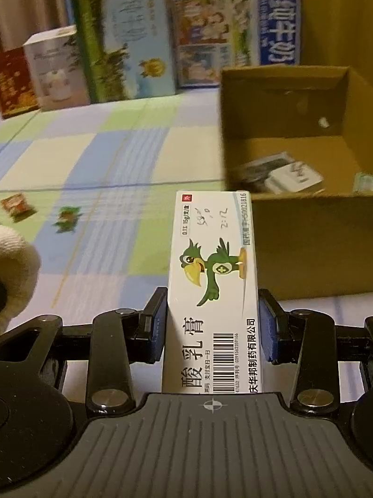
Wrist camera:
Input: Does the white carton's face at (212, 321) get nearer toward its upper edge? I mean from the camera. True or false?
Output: false
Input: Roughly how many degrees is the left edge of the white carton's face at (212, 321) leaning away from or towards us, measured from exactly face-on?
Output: 0°
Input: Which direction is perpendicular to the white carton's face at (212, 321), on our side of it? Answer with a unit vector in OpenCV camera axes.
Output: (-0.05, -0.50, -0.86)
